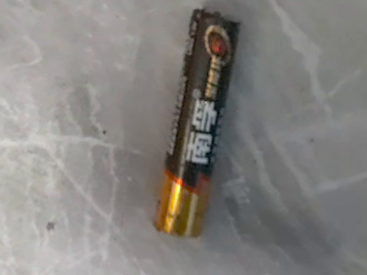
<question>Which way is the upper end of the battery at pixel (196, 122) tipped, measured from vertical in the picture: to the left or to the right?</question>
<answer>right</answer>
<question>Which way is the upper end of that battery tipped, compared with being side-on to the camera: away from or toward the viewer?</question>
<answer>toward</answer>
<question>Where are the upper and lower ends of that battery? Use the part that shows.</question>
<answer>(217, 12) and (175, 235)</answer>
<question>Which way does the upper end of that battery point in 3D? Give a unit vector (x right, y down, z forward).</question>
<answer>[0.20, -0.96, -0.17]</answer>
